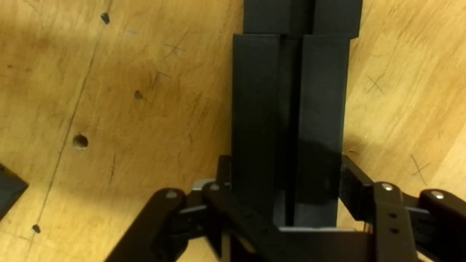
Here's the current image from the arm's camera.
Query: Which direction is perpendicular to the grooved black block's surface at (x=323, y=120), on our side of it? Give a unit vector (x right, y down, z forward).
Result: (-0.02, 0.15, -0.99)
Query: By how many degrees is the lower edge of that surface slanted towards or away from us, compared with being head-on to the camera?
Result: Away by 7 degrees
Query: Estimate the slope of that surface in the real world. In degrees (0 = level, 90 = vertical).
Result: 2 degrees
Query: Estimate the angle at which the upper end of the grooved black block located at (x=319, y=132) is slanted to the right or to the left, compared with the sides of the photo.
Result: Right by 4 degrees
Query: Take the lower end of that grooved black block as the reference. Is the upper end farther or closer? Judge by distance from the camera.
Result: Closer
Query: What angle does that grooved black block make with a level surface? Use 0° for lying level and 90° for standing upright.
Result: 1 degree
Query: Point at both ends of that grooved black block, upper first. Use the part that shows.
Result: (x=325, y=35) and (x=313, y=228)
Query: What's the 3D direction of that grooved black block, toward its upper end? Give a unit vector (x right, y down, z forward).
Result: (0.01, -0.99, -0.16)
